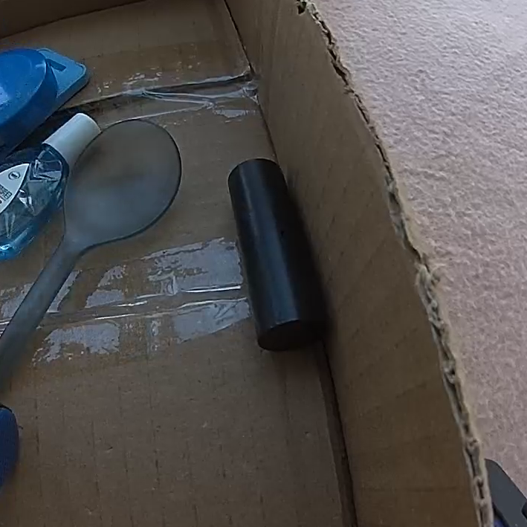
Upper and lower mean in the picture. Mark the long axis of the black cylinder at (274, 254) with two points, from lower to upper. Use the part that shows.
(296, 349) and (250, 159)
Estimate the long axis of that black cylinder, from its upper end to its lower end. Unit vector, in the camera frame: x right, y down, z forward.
(0.19, 0.85, -0.50)
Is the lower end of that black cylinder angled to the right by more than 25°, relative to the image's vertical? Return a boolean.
false
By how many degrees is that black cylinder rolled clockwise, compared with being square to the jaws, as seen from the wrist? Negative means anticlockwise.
-10
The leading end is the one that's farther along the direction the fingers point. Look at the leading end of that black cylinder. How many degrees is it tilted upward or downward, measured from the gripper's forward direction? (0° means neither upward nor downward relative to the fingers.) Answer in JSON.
{"direction": "up", "degrees": 45}
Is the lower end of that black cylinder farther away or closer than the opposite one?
closer
